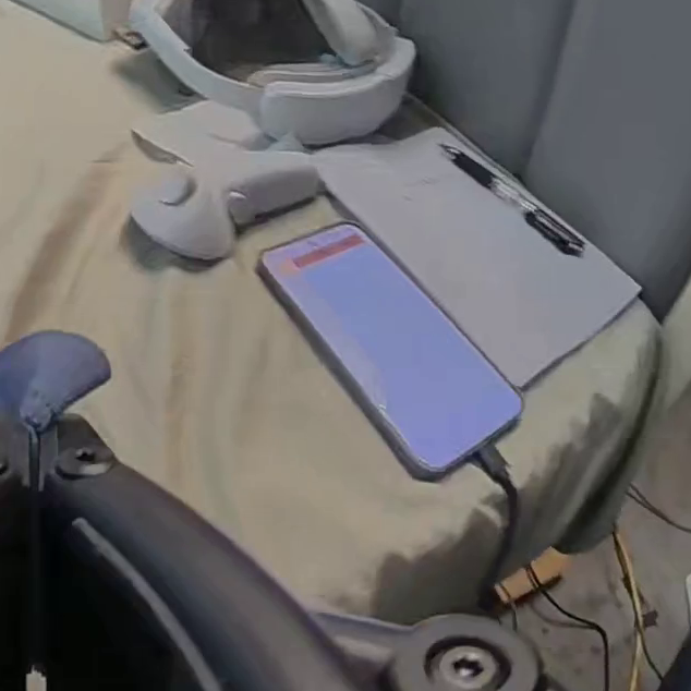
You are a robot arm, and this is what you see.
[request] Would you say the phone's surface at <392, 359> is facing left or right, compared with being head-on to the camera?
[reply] Right.
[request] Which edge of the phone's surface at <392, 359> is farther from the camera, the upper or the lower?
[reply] The upper edge.
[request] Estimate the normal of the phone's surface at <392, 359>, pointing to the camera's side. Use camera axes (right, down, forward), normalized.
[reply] (0.27, -0.62, -0.74)
